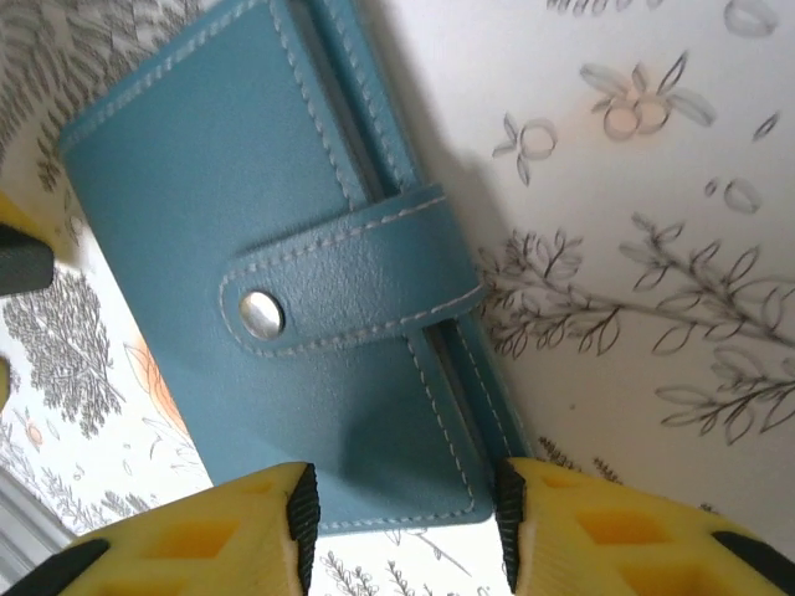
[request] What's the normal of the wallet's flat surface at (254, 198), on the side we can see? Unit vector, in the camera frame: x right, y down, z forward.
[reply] (-0.41, 0.27, -0.87)
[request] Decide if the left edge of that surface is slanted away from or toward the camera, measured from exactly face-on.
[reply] away
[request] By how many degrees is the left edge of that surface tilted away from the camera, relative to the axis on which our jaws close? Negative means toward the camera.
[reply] 24
